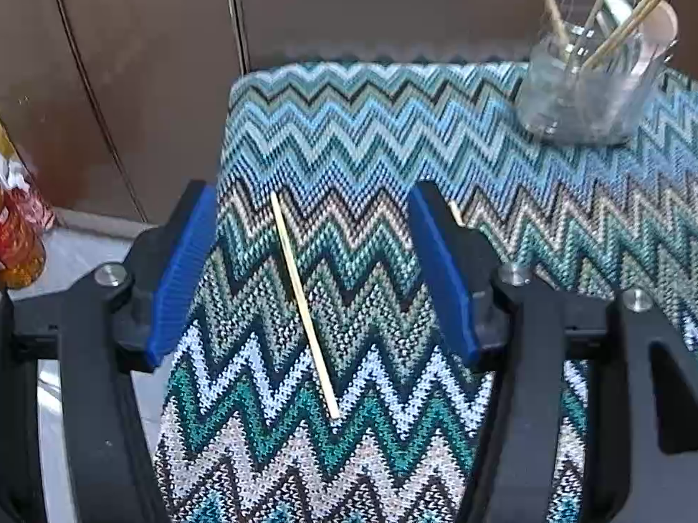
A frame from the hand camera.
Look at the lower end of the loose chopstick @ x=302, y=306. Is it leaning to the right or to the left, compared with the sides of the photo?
Right.

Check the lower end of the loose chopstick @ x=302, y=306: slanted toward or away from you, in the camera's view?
Toward.

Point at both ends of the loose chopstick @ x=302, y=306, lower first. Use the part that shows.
x=337, y=419 and x=272, y=191

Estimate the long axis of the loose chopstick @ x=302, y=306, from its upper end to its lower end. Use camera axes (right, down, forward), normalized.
x=0.30, y=0.84, z=-0.46

